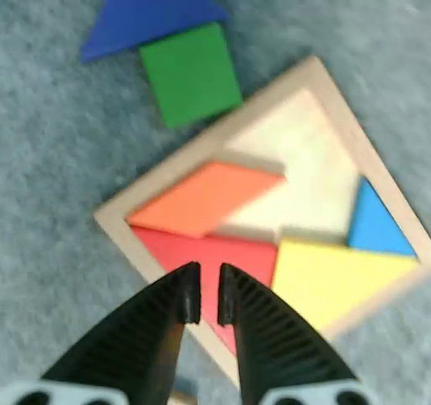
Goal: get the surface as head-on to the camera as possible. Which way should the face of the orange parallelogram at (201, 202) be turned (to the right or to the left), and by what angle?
turn it 1° left
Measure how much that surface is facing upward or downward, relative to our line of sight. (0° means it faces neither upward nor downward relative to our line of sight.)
11° down
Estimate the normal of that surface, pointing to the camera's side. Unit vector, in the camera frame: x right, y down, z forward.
x=0.06, y=0.20, z=-0.98
